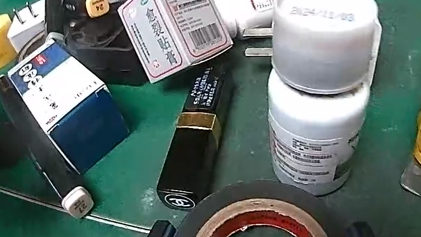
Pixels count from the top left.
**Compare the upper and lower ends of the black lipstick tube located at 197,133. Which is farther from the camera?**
the upper end

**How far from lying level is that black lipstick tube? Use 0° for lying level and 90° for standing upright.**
2°

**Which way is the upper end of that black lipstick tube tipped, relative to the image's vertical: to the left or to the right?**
to the right

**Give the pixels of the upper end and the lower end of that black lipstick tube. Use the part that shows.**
218,58 and 177,210

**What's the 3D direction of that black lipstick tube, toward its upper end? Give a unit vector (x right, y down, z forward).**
[0.20, -0.78, 0.59]

